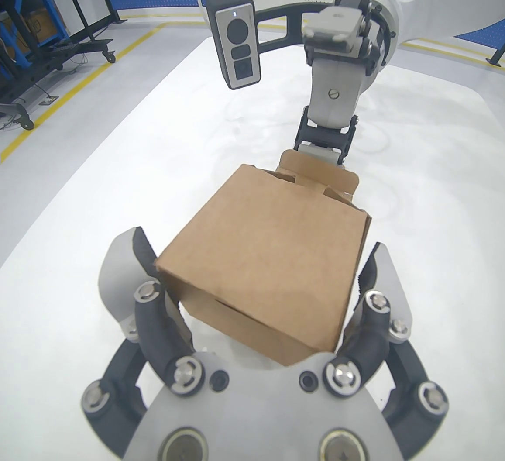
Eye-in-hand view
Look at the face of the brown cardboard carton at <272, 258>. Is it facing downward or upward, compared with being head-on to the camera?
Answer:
Upward.
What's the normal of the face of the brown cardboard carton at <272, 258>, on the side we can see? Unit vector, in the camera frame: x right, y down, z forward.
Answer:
[-0.01, -0.54, -0.84]
